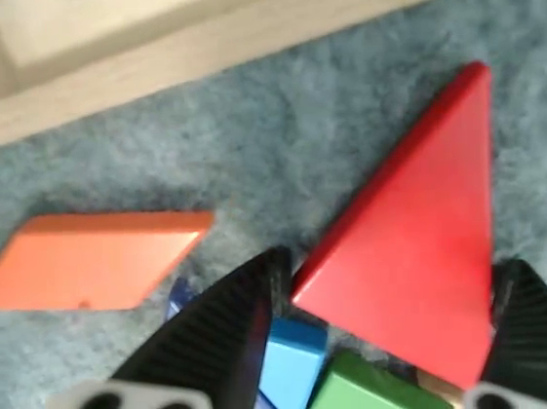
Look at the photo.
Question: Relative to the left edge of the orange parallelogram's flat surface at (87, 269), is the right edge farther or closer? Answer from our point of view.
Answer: closer

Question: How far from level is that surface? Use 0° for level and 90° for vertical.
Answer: 0 degrees

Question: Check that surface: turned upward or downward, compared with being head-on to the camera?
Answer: down

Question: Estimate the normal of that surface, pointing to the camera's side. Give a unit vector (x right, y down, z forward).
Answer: x=-0.15, y=0.50, z=-0.85

